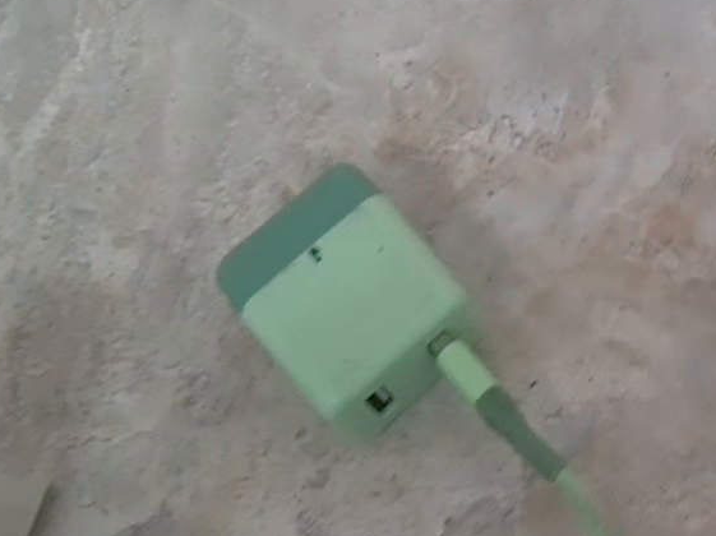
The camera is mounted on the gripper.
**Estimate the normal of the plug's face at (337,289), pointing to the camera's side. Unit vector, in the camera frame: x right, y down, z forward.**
x=-0.29, y=-0.38, z=-0.88

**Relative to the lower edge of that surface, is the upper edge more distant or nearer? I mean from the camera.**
More distant

